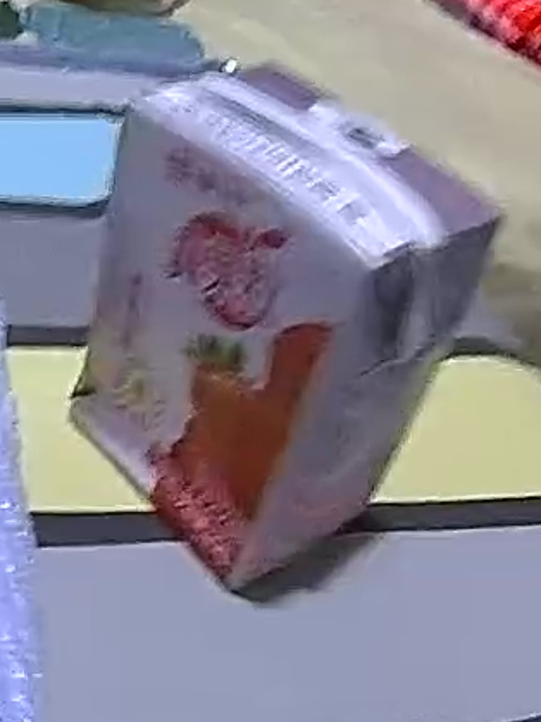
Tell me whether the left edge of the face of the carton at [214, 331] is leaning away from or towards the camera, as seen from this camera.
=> Away from the camera
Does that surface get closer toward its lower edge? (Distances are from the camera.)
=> No
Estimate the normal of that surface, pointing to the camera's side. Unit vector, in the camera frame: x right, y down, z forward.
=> x=-0.67, y=0.29, z=-0.68
